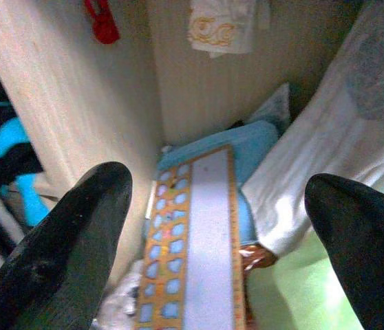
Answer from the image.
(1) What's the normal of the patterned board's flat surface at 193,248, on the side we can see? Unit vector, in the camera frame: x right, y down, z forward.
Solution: [-0.53, -0.57, -0.63]
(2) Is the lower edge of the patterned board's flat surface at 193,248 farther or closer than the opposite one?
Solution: closer
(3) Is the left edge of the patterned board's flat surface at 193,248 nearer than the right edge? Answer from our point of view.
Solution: nope
